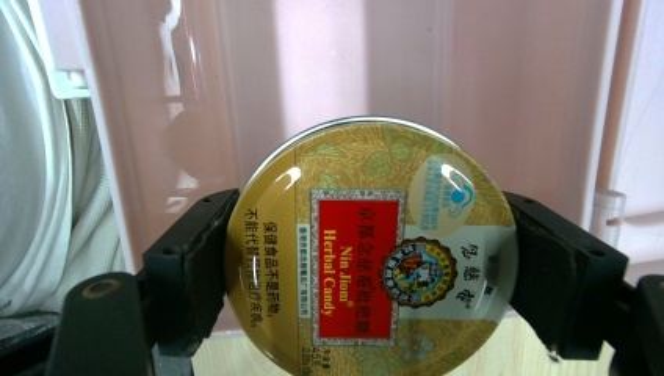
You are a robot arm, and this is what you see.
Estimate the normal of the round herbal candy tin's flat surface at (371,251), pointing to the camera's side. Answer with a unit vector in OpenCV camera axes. [0.01, 0.19, -0.98]
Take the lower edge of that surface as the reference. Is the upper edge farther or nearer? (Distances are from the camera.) Nearer.
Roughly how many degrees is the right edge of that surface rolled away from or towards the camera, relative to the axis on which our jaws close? 0 degrees.
